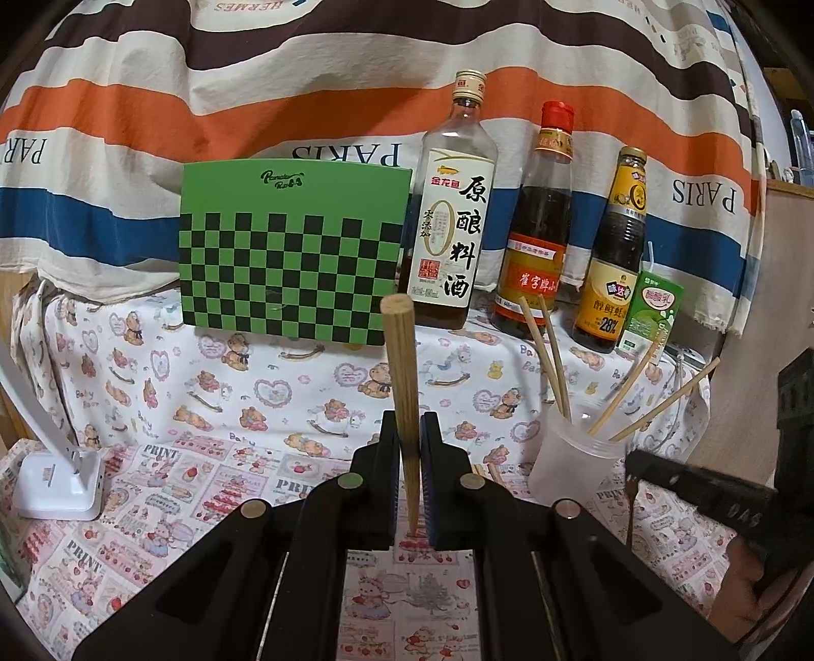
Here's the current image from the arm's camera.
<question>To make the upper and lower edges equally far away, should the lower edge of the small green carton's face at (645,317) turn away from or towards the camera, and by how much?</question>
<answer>Turn it 8° towards the camera</answer>
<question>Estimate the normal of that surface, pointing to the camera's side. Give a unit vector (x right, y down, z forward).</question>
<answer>(-0.64, 0.18, -0.75)</answer>
